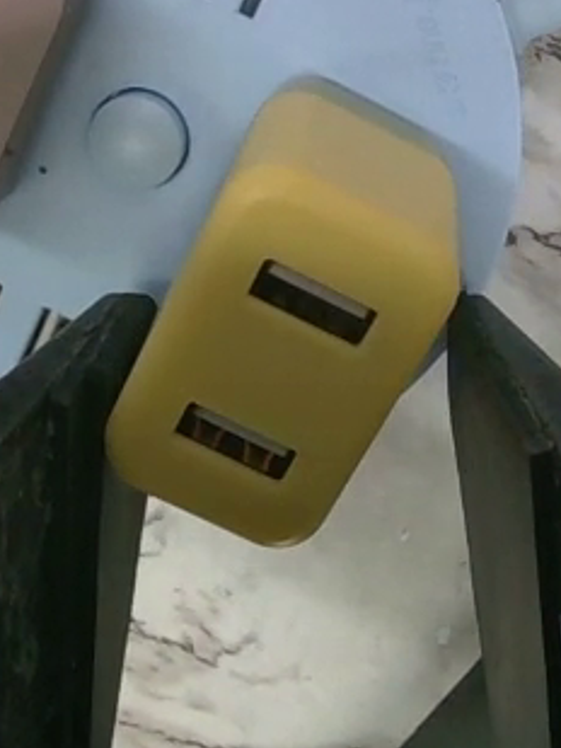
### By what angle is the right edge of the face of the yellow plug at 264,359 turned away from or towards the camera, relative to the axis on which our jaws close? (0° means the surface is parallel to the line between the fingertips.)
towards the camera by 2°

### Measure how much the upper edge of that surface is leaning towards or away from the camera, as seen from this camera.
towards the camera by 30°

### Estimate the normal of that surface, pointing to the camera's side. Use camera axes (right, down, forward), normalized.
(-0.09, 0.51, -0.86)

